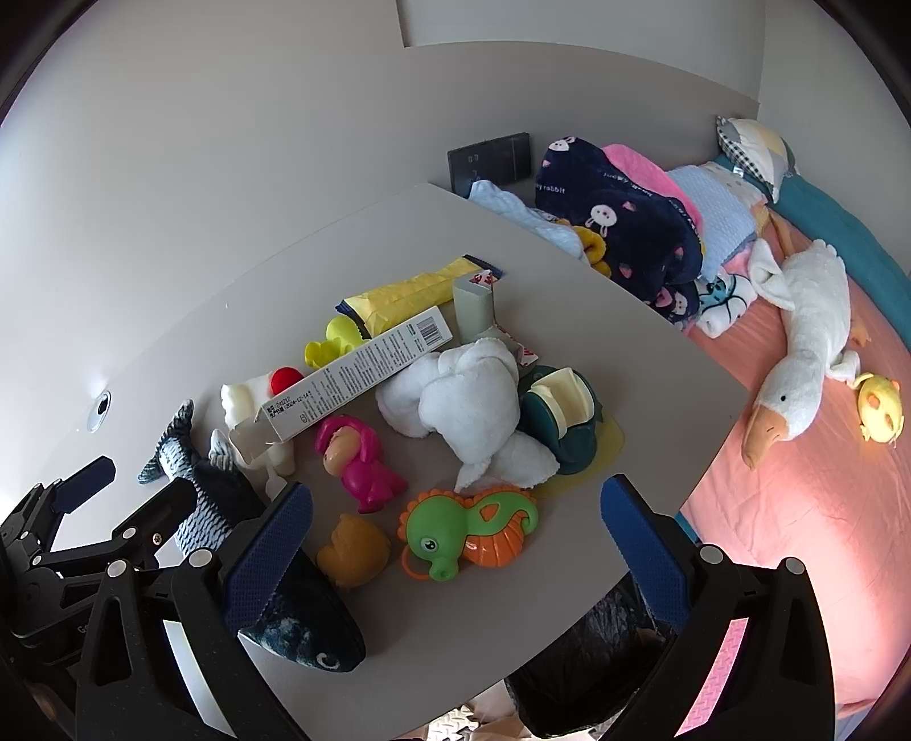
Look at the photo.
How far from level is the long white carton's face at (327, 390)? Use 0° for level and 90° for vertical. 49°
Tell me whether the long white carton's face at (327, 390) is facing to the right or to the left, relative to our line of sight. to the right
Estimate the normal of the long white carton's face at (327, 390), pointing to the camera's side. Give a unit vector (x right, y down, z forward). [0.53, -0.03, -0.85]
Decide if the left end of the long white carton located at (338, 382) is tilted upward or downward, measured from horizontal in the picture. downward
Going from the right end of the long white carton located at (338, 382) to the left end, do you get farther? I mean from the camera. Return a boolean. false
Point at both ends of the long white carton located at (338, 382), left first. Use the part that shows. (236, 449) and (444, 319)
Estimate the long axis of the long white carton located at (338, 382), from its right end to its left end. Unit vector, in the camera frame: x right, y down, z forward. [-0.75, 0.50, -0.44]
